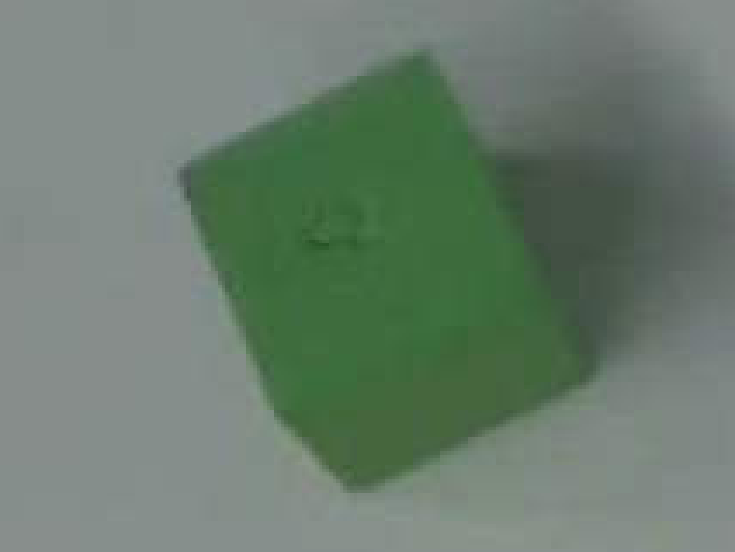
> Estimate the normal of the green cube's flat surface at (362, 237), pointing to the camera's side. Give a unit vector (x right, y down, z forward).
(-0.22, -0.30, -0.93)
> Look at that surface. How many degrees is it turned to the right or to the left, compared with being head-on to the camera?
left by 14 degrees
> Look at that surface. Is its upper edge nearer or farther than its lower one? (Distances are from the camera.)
farther
